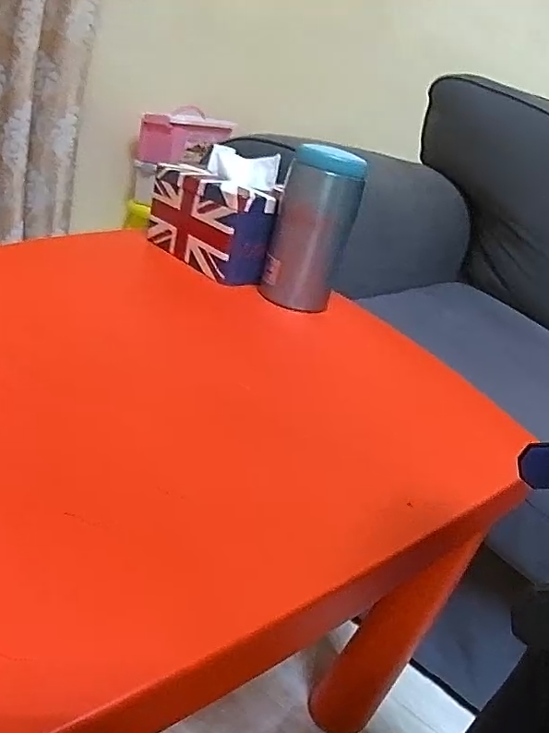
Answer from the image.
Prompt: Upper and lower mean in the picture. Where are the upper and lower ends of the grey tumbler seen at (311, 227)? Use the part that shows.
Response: (332, 147) and (291, 308)

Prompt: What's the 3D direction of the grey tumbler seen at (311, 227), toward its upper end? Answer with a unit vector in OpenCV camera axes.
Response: [0.22, -0.87, -0.44]

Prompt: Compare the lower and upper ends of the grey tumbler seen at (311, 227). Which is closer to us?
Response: upper

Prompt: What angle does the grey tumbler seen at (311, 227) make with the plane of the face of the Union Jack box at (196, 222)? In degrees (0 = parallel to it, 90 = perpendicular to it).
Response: 0 degrees

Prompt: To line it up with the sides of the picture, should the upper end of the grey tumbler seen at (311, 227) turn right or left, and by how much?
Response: turn it 14 degrees left

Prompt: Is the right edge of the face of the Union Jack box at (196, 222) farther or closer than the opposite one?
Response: closer

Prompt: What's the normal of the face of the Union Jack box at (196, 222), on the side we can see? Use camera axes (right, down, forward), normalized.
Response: [-0.77, 0.13, -0.63]

